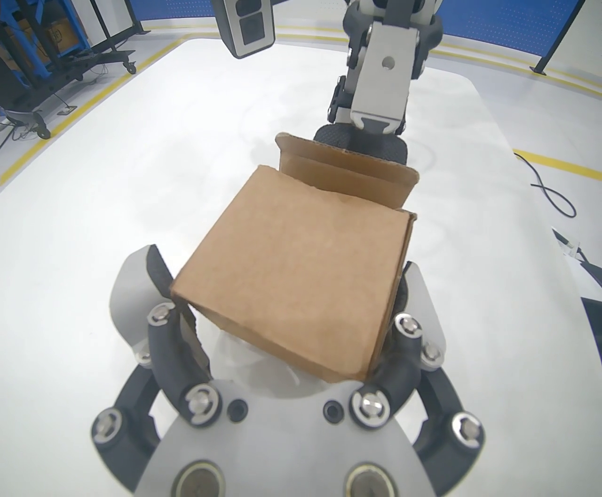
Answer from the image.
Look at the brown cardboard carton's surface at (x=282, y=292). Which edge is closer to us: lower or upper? The lower edge
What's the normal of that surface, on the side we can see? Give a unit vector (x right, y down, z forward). [0.10, -0.53, -0.84]
